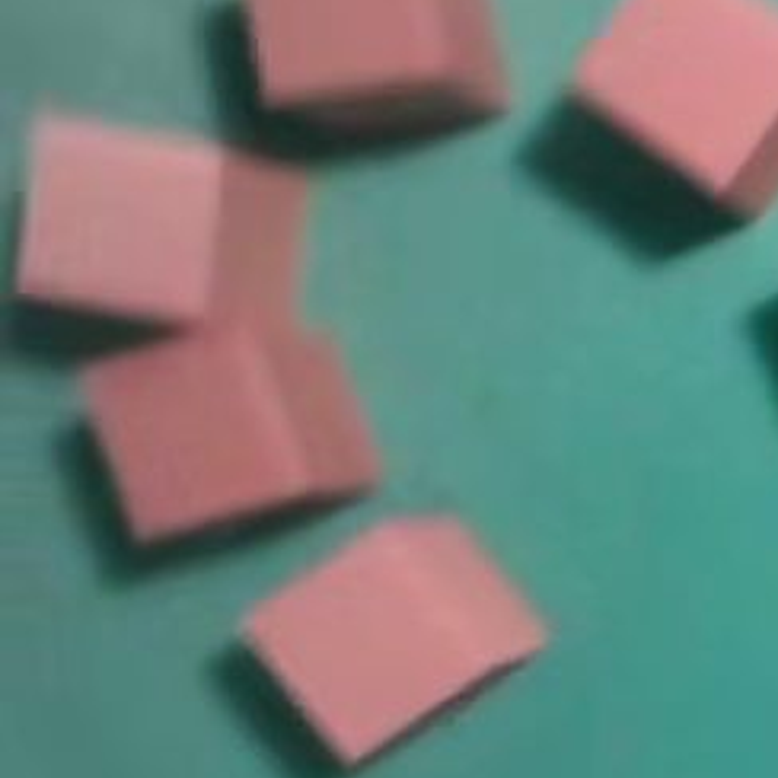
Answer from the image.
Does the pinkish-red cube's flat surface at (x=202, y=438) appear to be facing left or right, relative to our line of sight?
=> Left
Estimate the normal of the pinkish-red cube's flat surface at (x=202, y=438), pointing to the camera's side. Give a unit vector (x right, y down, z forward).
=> x=-0.41, y=-0.04, z=-0.91
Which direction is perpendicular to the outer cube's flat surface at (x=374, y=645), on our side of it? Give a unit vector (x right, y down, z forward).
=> x=-0.40, y=-0.03, z=-0.92
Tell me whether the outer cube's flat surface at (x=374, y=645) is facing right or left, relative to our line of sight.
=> Left
